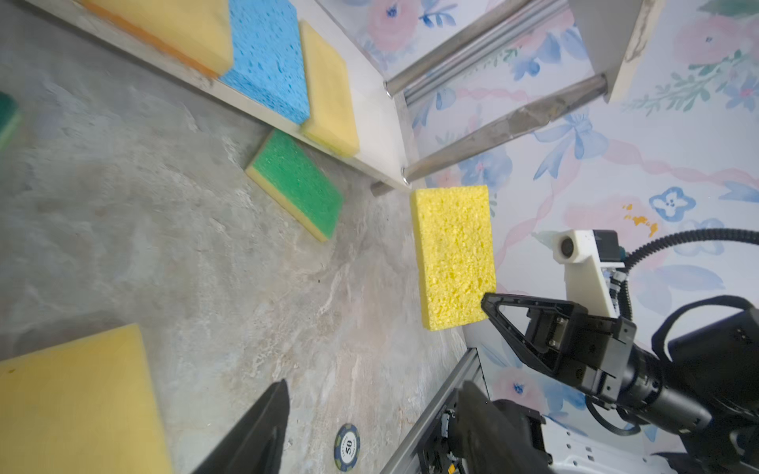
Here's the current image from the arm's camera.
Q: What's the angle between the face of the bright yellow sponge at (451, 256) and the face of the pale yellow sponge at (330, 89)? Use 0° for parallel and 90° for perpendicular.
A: 43 degrees.
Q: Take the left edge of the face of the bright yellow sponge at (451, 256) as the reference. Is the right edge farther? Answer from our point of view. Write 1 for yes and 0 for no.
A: 1
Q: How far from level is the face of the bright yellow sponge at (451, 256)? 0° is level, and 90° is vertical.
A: 44 degrees.
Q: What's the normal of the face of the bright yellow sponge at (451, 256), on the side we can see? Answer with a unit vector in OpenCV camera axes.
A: [0.28, -0.04, -0.96]
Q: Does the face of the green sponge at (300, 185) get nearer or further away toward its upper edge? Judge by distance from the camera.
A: Further away.
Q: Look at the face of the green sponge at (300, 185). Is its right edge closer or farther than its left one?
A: Farther.
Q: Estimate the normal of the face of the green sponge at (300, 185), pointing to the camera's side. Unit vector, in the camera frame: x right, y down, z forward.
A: [0.82, -0.26, -0.50]
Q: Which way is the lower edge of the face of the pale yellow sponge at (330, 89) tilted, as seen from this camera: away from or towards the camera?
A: Towards.
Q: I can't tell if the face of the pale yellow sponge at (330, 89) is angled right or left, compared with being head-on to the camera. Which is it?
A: Right.
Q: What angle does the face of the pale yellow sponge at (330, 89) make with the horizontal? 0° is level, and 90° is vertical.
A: 1 degree.
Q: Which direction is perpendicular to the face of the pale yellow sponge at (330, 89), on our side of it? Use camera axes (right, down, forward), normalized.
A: [0.82, -0.27, -0.51]
